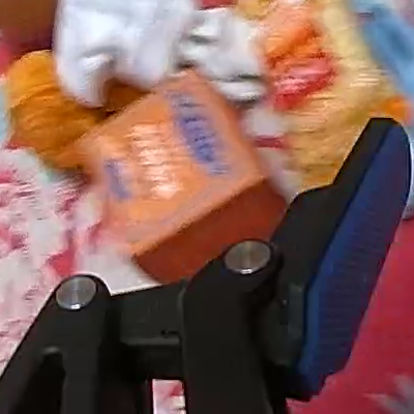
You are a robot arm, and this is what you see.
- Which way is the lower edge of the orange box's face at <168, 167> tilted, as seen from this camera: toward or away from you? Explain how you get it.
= Normal (right, down, forward): x=-0.32, y=-0.35, z=-0.88
Result: toward
